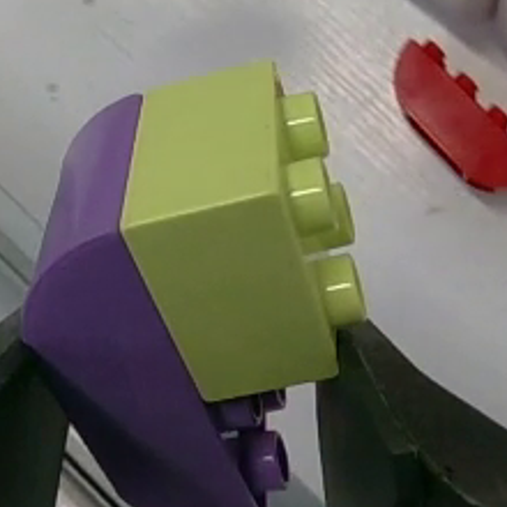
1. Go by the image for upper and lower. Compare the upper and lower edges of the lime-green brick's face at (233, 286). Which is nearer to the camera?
upper
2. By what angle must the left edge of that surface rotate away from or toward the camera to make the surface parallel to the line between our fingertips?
0 deg
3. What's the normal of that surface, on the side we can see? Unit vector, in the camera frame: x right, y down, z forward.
[0.01, 0.65, -0.76]
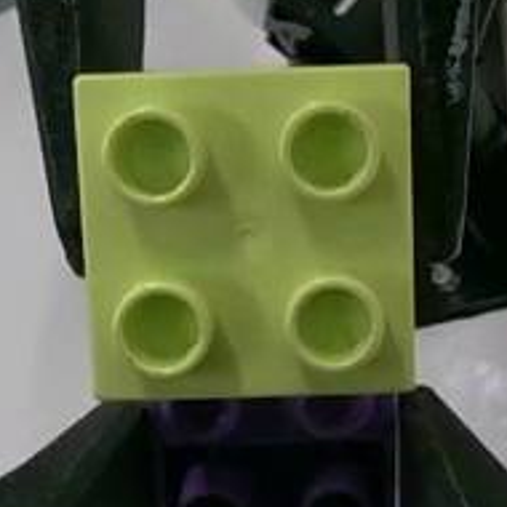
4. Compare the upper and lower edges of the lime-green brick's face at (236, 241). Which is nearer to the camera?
upper
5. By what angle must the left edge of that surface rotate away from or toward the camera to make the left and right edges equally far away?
turn it 4 deg toward the camera
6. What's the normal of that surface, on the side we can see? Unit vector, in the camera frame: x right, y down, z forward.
[-0.06, 0.17, -0.98]
